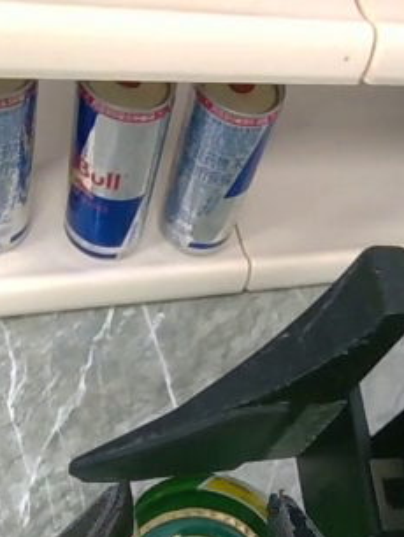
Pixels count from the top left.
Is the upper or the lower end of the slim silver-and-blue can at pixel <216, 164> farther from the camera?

Lower

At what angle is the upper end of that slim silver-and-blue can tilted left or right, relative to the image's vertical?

Right by 20°

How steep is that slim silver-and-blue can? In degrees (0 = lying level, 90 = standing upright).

87°

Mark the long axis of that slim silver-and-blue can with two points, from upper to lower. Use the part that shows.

<250, 71> and <185, 251>

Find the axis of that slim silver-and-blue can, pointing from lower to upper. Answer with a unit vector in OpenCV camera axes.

[0.23, -0.56, -0.79]

